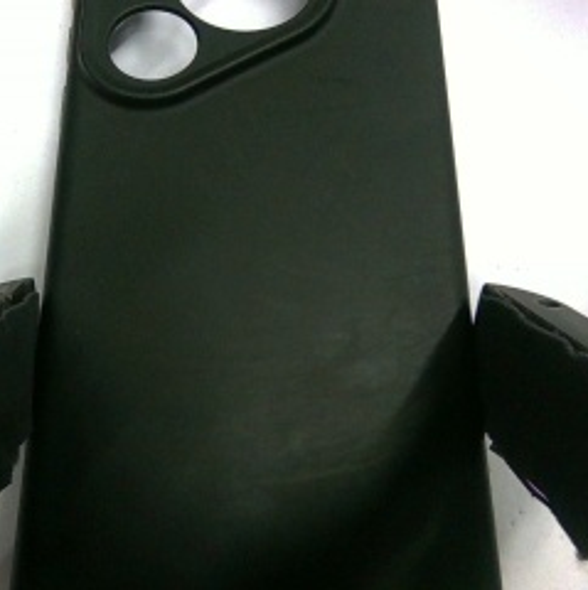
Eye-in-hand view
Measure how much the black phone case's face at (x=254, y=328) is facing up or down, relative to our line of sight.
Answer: Up by 9 deg
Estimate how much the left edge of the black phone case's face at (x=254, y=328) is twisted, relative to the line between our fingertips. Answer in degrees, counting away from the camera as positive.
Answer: 0
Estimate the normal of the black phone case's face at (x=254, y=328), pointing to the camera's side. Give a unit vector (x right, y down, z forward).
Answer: (0.17, -0.22, -0.96)
